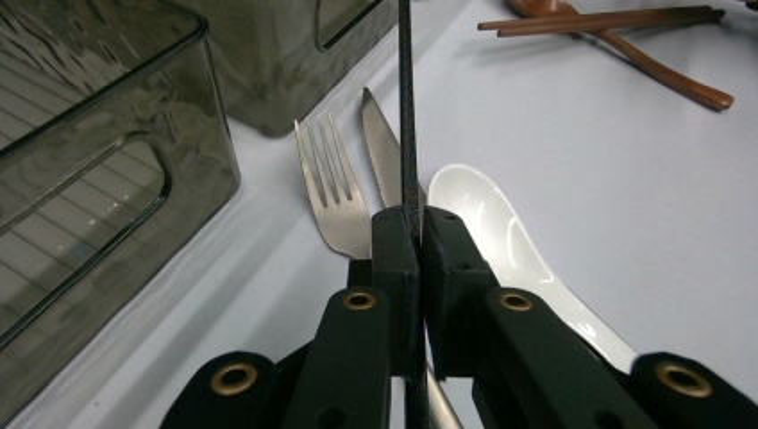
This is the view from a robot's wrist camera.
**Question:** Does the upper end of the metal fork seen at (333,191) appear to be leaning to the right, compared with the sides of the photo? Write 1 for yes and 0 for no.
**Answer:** 0

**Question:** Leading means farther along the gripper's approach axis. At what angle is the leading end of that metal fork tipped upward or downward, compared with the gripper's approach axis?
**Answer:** up by 42°

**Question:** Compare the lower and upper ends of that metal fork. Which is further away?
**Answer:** upper

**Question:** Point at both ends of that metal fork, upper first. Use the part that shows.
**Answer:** (309,118) and (357,261)

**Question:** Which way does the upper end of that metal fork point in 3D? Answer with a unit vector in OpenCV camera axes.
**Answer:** x=-0.32, y=-0.82, z=0.48

